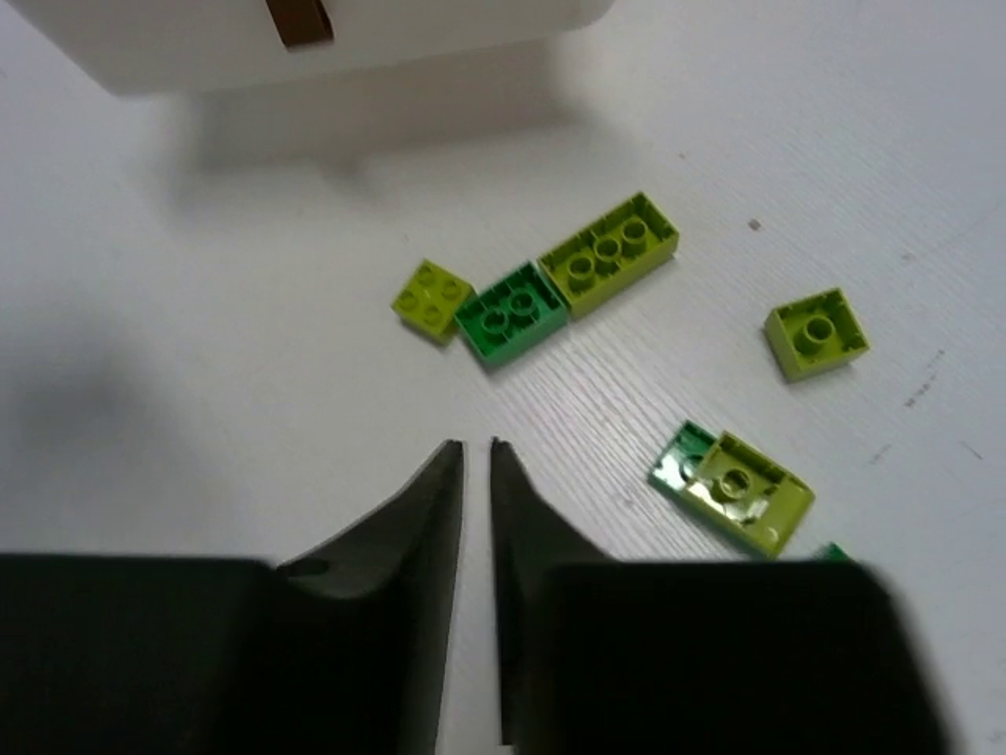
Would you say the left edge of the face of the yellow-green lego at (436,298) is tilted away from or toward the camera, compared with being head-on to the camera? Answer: Away.
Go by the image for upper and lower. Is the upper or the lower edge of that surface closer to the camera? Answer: Lower.
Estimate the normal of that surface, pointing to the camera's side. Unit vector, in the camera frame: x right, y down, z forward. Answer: (-0.20, -0.26, -0.94)
